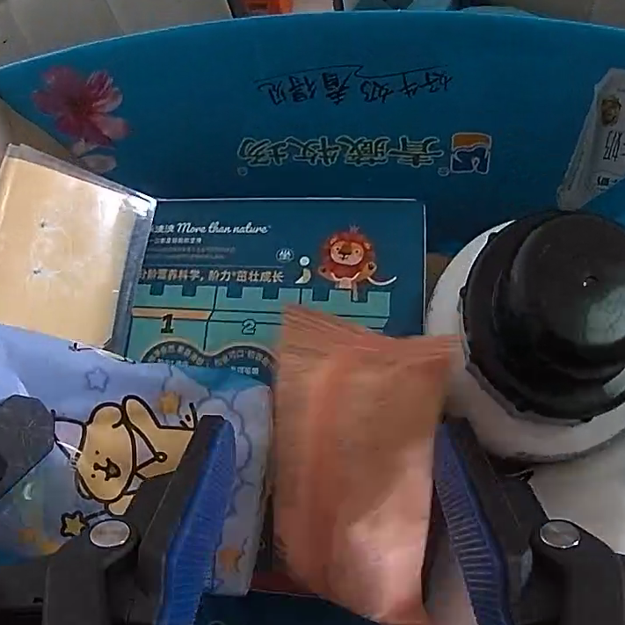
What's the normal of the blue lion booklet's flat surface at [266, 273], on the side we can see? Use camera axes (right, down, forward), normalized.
[-0.07, -0.30, -0.95]
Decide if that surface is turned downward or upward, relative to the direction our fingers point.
up
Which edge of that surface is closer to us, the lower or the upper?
lower
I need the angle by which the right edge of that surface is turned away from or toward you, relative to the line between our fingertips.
toward by 3 degrees
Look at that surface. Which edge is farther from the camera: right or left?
left
